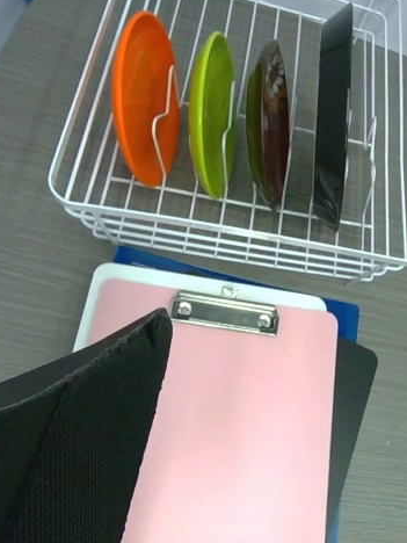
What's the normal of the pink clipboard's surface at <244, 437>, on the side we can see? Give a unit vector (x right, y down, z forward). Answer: (0.09, -0.33, -0.94)
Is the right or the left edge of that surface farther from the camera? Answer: right
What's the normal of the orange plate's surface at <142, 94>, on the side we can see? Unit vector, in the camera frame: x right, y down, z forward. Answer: (0.96, 0.06, -0.29)
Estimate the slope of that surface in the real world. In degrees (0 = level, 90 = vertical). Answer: 72°
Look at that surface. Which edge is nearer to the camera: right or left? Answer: left
